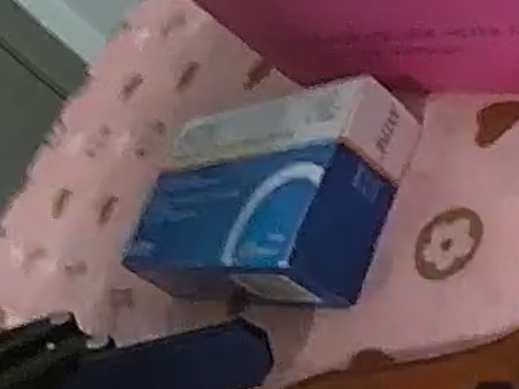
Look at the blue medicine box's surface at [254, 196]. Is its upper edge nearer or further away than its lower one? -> further away
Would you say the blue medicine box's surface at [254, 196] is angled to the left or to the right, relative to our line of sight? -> left
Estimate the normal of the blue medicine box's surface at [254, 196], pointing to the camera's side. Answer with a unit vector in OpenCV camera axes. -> x=-0.74, y=-0.50, z=-0.45
